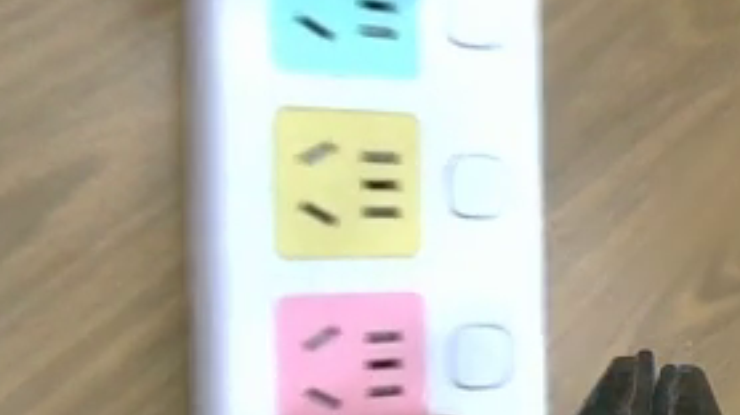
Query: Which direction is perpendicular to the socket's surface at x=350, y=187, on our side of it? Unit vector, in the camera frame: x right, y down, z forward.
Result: [0.24, -0.06, -0.97]
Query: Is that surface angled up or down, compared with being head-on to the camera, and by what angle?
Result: 4 degrees up
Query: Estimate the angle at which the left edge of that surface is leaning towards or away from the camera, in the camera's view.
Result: 13 degrees towards the camera
